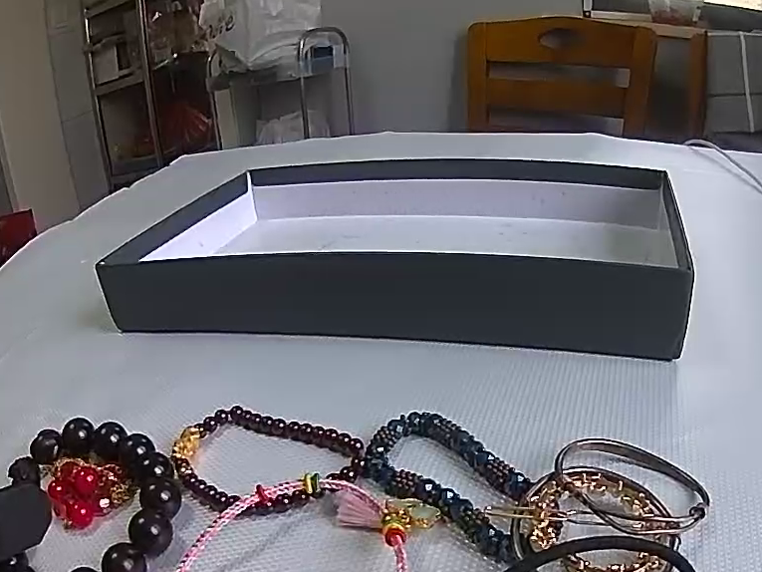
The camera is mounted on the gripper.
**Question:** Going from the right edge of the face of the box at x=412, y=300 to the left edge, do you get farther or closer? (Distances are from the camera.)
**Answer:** Farther.

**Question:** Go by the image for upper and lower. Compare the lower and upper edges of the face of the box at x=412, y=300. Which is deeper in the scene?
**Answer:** The lower edge.

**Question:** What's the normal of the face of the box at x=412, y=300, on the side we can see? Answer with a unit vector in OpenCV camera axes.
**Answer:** x=-0.33, y=0.45, z=-0.83

